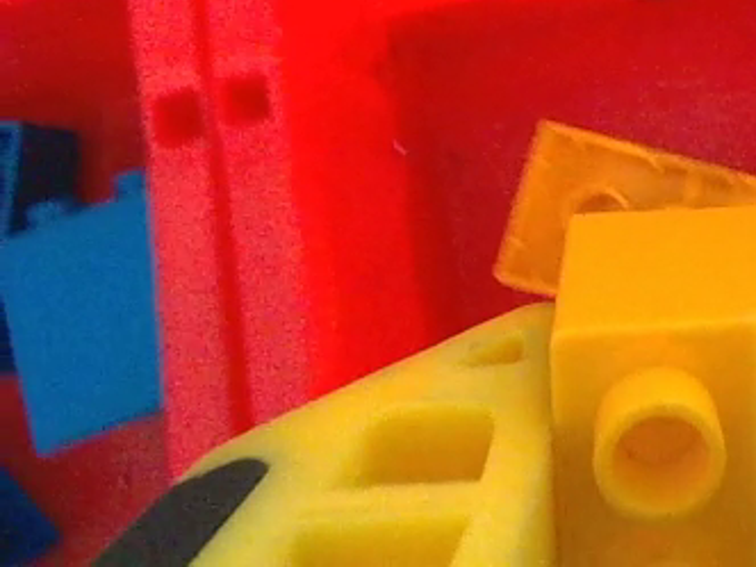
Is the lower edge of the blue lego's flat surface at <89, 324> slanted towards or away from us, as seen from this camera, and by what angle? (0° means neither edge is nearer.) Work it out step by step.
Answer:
Normal (right, down, forward): (-0.32, 0.04, -0.95)
Result: 3 degrees away.
